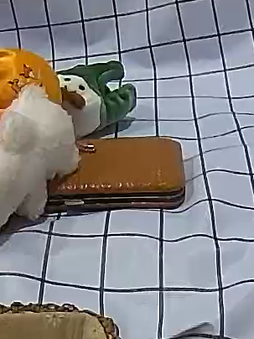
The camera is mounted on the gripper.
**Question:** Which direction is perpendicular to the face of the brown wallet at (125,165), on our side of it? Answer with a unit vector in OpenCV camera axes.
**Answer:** (-0.01, -0.85, -0.53)

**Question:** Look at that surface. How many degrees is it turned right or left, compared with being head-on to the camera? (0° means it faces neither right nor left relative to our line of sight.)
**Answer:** left by 1 degree

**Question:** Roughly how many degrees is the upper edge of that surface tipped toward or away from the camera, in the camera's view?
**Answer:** away from the camera by 59 degrees

